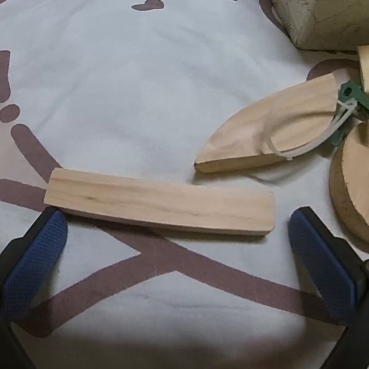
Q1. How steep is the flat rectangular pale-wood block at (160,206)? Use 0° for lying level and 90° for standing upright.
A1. 0°

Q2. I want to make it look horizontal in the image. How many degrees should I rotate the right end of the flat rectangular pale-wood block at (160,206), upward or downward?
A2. turn it up by 7°

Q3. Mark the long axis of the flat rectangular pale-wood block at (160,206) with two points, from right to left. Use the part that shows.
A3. (275,216) and (45,187)

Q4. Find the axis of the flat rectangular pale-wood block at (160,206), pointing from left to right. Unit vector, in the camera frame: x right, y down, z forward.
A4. x=0.99, y=0.11, z=0.01

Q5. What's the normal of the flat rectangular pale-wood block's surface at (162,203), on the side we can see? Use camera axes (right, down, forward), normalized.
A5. x=0.05, y=-0.34, z=-0.94

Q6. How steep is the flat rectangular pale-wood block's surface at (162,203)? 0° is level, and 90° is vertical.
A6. 1°

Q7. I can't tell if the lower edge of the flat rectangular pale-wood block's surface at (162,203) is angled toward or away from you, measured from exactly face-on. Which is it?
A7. toward

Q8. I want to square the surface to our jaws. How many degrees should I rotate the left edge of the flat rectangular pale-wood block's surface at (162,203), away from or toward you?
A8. 0°

